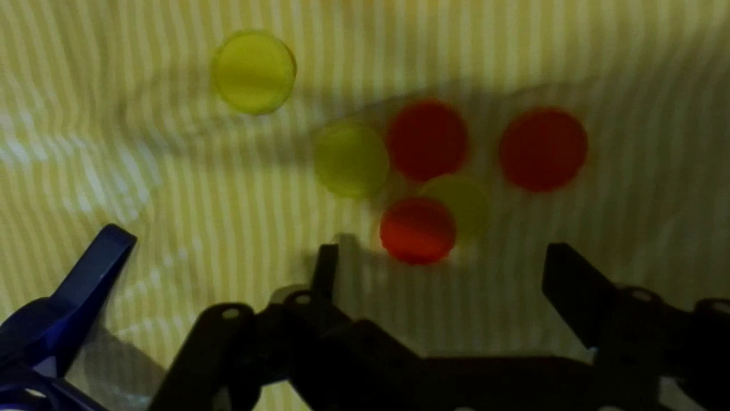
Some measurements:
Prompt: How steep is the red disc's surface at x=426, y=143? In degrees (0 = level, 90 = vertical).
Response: 2°

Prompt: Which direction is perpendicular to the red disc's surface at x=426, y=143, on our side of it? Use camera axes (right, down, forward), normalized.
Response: (-0.13, 0.22, -0.97)

